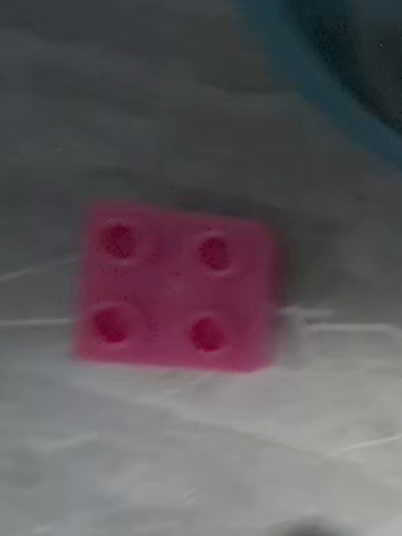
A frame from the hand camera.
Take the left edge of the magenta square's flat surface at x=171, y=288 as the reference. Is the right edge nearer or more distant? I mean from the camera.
nearer
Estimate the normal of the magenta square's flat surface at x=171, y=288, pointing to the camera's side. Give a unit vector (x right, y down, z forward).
(-0.30, -0.04, -0.95)
